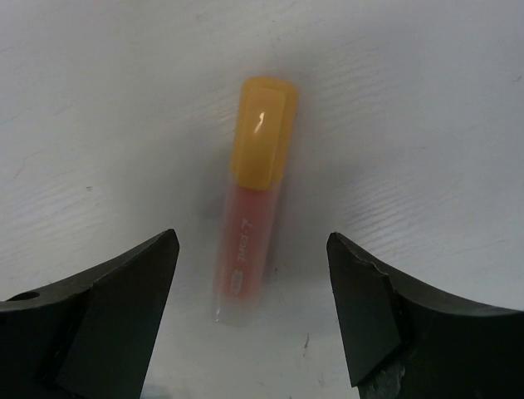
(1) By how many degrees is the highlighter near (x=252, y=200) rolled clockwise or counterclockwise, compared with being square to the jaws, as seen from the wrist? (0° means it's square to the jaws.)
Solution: Clockwise by 12 degrees
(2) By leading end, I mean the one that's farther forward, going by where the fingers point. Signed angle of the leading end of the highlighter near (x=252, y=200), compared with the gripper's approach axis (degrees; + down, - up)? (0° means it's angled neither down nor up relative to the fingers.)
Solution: -63
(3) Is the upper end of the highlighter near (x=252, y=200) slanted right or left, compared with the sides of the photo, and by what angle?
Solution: Right by 11 degrees
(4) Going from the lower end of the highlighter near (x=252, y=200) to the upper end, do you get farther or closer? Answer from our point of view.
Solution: Closer
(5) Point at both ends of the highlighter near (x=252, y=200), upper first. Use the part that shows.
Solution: (x=275, y=78) and (x=228, y=323)
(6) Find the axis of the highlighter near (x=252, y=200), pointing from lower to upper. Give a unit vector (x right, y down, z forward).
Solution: [0.18, -0.90, -0.39]
